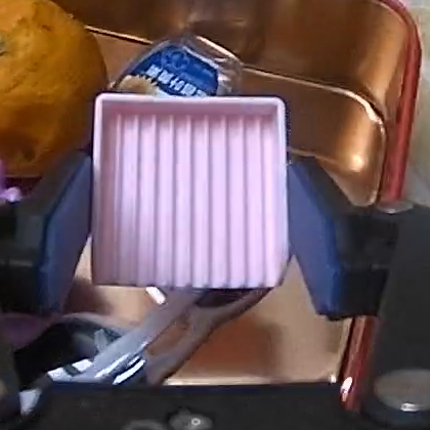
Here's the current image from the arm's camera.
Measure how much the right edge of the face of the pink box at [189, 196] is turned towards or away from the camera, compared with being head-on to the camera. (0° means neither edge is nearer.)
6° away
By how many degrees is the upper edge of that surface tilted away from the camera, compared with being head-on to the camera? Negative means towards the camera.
12
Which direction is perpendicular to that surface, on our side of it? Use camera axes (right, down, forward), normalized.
(0.13, -0.18, -0.97)
